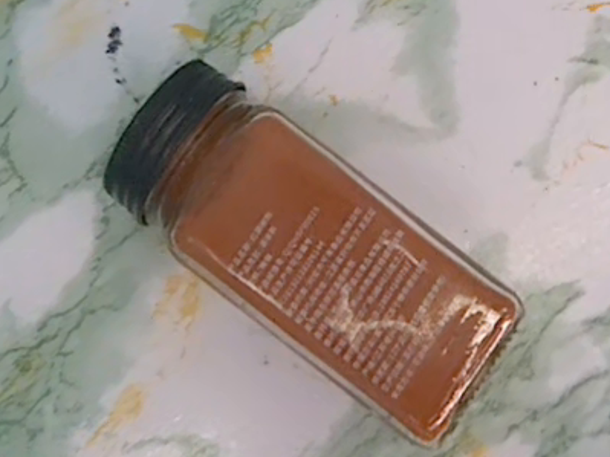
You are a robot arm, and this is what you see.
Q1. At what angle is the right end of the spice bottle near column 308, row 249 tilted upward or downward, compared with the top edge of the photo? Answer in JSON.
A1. {"direction": "down", "degrees": 40}

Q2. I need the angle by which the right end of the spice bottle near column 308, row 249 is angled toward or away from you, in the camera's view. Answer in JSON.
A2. {"direction": "toward", "degrees": 5}

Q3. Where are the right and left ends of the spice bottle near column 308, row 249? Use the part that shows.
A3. column 476, row 389 and column 140, row 109

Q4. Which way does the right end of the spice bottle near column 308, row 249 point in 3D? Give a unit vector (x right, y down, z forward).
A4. x=0.78, y=0.61, z=-0.10

